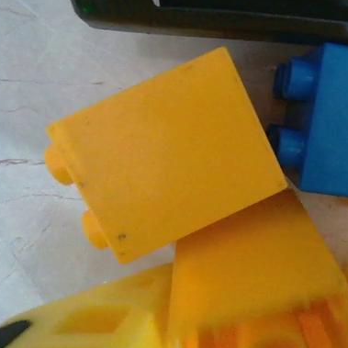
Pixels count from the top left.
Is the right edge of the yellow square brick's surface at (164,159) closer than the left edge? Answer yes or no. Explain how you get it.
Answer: Normal (right, down, forward): [-0.15, 0.17, -0.97]
Result: yes
